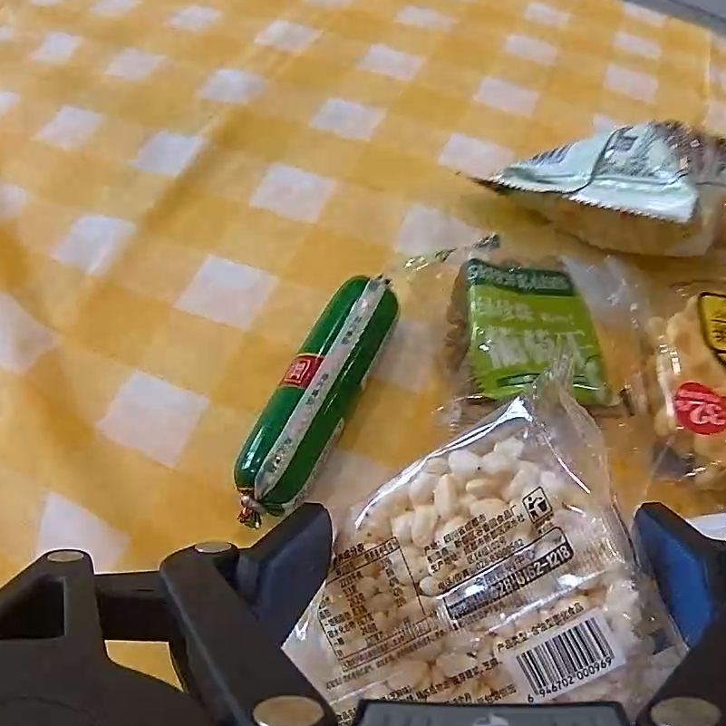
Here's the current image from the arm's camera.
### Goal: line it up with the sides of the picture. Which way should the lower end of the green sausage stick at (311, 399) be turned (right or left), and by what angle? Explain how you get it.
Ends: lower (246, 524); upper (381, 276)
Result: Turn it 29° right.

